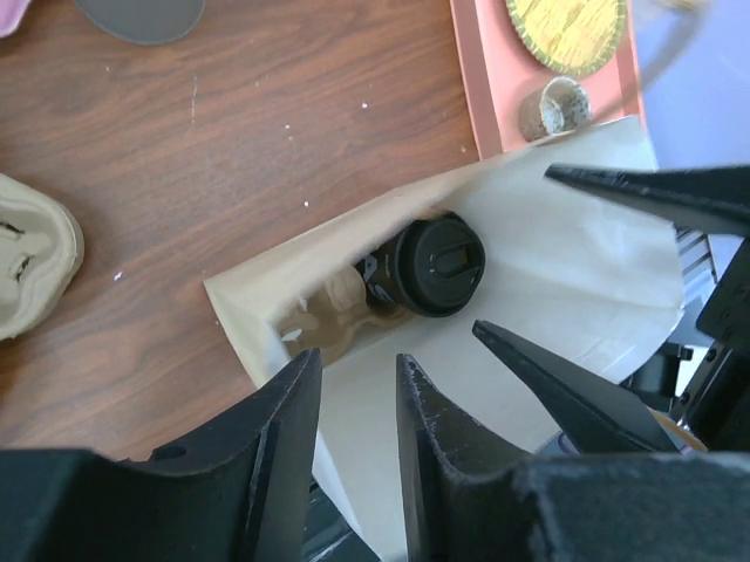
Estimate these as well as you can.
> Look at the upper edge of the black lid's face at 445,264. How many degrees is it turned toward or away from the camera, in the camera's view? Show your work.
Normal (right, down, forward): [0.43, -0.01, -0.90]
Result: Away by 3 deg
